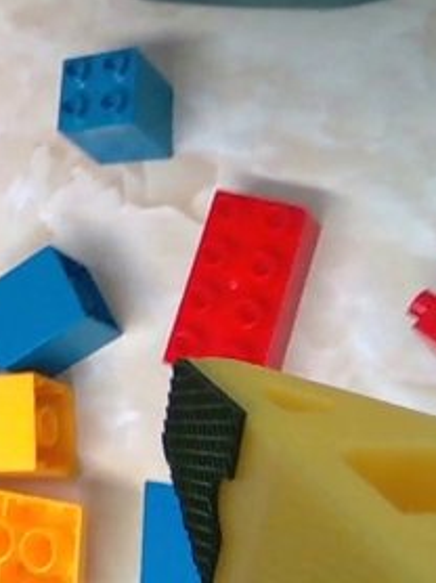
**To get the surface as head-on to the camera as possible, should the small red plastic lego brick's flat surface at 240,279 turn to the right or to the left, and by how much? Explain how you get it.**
Normal (right, down, forward): x=-0.29, y=-0.22, z=-0.93
Result: Turn it 16° to the right

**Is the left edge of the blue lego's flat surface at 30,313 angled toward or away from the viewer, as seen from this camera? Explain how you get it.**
Normal (right, down, forward): x=-0.31, y=-0.22, z=-0.93
Result: Away from the viewer

